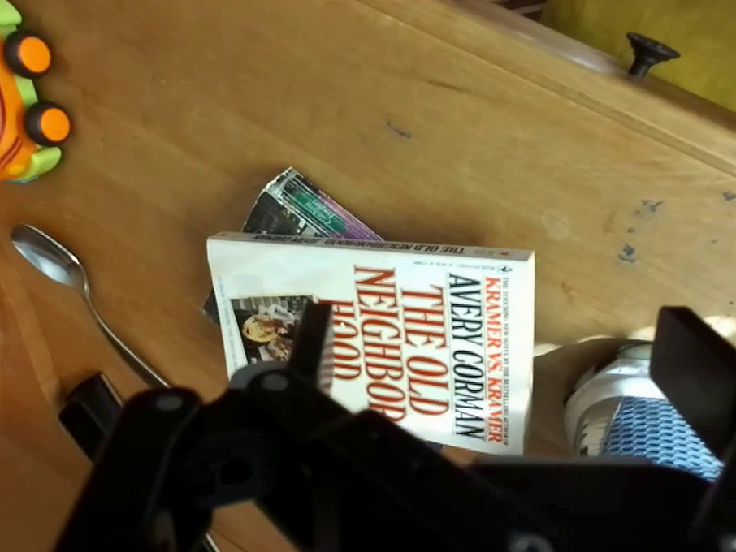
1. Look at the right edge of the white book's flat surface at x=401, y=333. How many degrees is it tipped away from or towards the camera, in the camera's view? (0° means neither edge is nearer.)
23° towards the camera
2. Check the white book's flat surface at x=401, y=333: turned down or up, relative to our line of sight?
down
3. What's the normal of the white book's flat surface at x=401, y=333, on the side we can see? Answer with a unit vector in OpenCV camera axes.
[-0.40, 0.37, -0.84]
